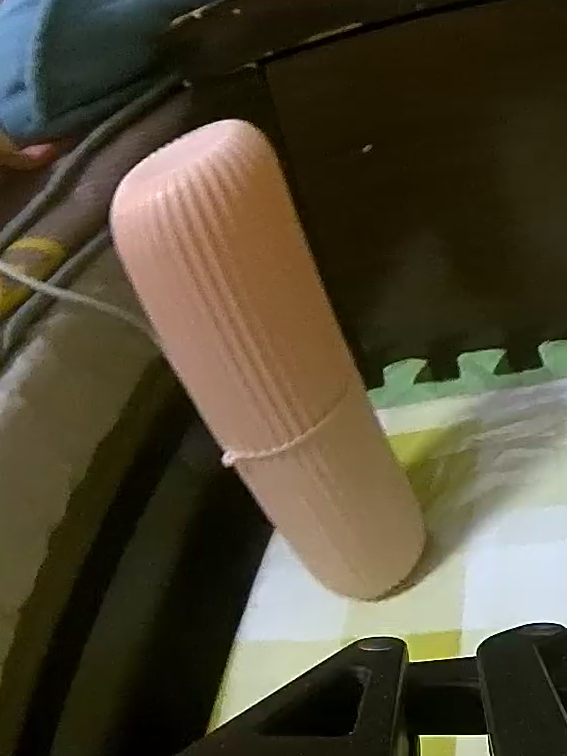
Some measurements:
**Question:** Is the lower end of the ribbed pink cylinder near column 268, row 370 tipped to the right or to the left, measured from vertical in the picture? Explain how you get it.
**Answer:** Ends: lower column 386, row 591; upper column 182, row 137
Result: Right.

